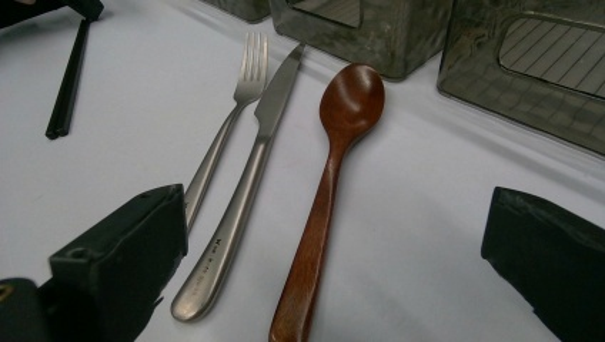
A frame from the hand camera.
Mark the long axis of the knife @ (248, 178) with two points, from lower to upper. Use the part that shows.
(197, 325) and (295, 41)

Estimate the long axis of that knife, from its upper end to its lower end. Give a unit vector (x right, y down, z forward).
(-0.17, 0.78, -0.60)

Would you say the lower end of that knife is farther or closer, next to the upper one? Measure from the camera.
closer

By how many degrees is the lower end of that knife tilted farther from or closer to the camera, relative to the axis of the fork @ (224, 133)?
0 deg

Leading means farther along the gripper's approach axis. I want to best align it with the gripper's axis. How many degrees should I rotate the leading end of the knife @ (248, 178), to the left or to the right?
turn it left by 12 deg

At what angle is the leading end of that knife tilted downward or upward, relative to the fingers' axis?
up by 34 deg

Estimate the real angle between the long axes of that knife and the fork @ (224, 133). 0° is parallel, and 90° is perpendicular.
2 deg

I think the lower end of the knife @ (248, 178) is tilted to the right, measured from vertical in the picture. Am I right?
no

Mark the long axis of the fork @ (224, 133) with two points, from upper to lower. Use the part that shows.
(271, 39) and (178, 227)

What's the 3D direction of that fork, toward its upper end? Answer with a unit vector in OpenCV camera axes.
(0.19, -0.77, 0.60)

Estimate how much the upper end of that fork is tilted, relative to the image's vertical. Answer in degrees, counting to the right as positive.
26

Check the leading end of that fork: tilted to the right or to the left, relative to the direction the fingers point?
right

